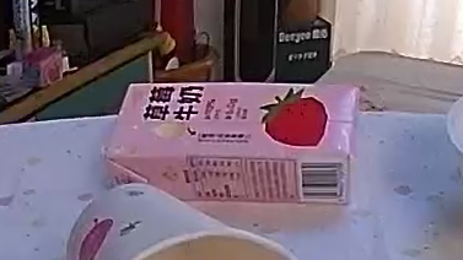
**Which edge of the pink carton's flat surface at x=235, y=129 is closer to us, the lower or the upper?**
Lower.

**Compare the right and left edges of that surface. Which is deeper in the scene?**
Left.

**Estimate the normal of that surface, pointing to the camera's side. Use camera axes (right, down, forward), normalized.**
(-0.15, -0.66, -0.73)

